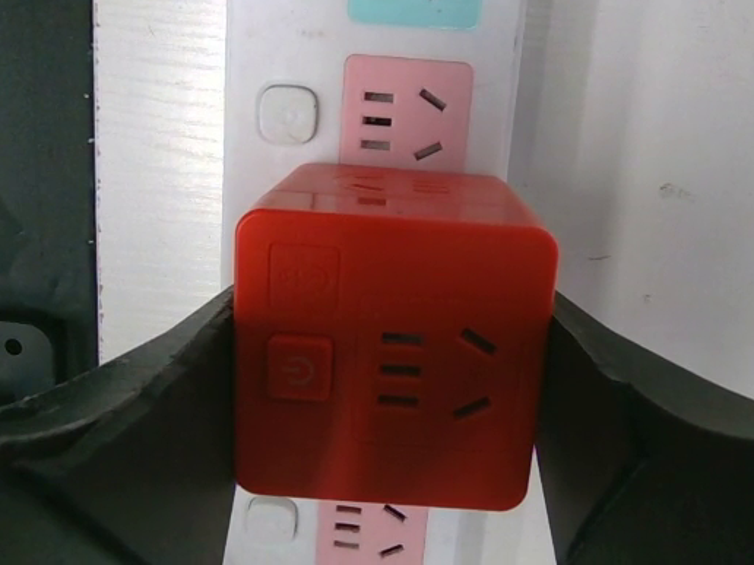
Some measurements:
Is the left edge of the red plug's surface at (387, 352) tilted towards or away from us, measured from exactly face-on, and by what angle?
2 deg away
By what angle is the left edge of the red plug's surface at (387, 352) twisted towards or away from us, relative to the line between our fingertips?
1 deg away
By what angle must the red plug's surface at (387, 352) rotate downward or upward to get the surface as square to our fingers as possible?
turn it 40 deg down
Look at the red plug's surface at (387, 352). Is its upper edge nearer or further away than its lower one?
nearer
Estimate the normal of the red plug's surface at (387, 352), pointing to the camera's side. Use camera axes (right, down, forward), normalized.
(-0.05, 0.28, -0.96)
